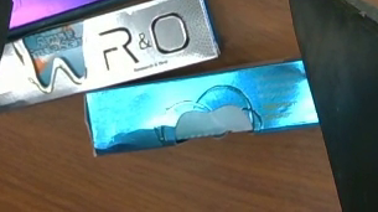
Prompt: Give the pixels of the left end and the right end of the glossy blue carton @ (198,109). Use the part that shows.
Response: (87,126) and (311,90)

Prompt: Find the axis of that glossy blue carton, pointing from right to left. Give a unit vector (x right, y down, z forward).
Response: (-0.97, 0.16, 0.16)

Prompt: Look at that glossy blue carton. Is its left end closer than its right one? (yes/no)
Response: no

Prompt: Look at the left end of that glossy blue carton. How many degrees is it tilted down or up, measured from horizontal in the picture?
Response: down by 9 degrees

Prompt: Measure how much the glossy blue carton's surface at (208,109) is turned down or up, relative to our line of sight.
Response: down by 12 degrees

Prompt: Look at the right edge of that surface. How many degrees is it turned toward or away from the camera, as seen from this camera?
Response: toward the camera by 5 degrees

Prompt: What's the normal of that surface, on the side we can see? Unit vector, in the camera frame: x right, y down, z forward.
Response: (-0.13, 0.19, -0.97)

